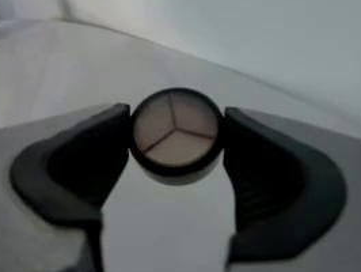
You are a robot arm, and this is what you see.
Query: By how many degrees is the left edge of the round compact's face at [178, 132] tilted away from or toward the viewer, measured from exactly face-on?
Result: toward by 1°
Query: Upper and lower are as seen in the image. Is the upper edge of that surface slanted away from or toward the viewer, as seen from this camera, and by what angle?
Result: away by 21°
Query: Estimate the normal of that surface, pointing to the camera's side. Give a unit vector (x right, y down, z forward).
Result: (0.02, -0.34, -0.94)
